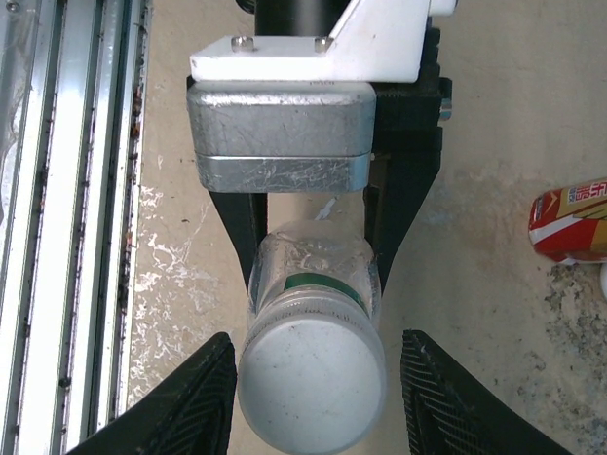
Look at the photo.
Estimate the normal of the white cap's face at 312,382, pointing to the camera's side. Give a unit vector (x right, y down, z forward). x=-0.02, y=0.11, z=-0.99
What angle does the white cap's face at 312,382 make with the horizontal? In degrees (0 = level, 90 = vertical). 18°
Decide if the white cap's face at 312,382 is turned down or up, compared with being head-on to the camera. down
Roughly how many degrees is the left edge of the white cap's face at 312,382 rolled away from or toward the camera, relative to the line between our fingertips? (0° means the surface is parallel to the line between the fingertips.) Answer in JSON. {"direction": "toward", "degrees": 1}
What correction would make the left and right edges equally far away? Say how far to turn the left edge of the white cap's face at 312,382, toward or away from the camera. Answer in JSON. {"turn": "none", "degrees": 0}
